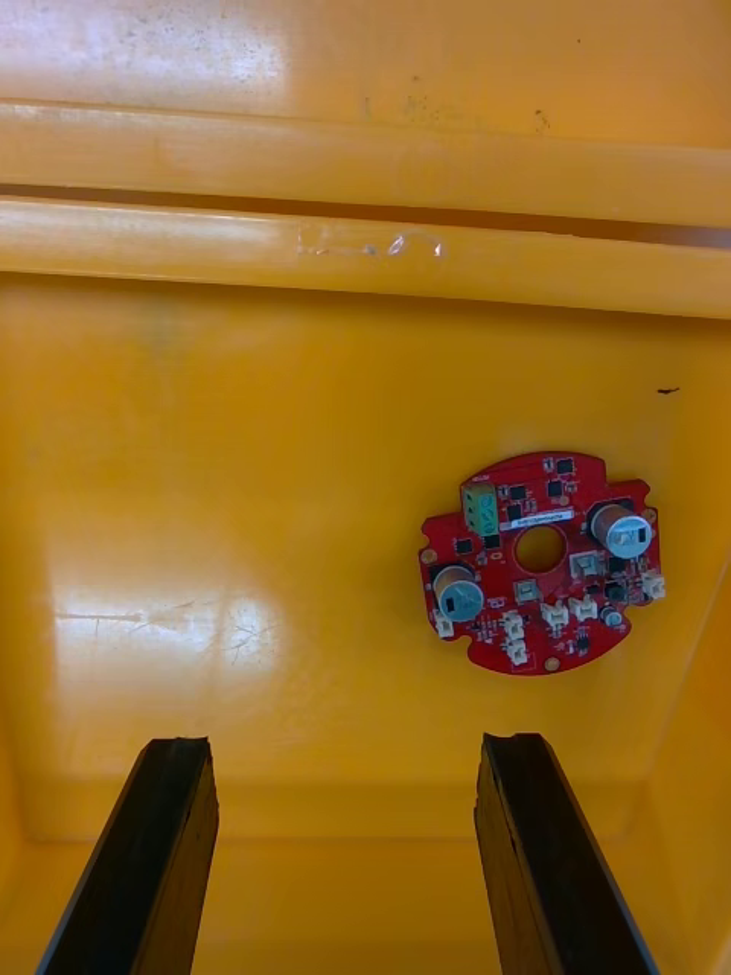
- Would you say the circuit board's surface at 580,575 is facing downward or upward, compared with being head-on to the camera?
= downward
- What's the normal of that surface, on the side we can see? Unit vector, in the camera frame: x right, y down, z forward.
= x=0.06, y=0.26, z=-0.96
